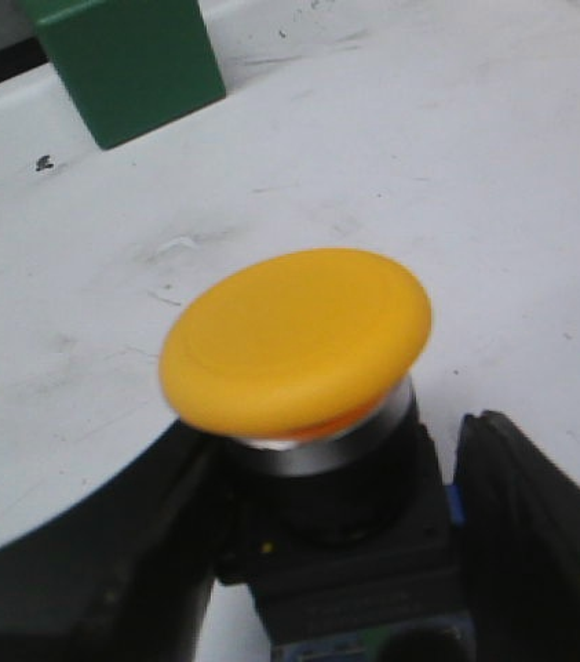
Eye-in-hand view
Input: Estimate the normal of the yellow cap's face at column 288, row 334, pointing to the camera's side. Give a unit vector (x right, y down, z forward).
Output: [-0.22, -0.77, -0.59]
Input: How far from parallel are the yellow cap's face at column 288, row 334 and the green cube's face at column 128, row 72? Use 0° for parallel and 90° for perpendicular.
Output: 72 deg.
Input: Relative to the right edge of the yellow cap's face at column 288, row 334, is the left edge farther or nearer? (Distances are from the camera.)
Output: Farther.
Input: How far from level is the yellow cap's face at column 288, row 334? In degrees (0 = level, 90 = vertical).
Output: 18 deg.
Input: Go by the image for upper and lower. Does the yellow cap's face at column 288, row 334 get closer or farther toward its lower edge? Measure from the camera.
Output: Closer.
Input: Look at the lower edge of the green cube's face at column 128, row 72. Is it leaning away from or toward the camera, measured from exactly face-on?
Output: Away from the camera.
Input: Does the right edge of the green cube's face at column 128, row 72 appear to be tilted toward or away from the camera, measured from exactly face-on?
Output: Away from the camera.
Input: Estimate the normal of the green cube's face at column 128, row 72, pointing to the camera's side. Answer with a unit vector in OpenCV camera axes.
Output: [0.43, 0.71, -0.56]
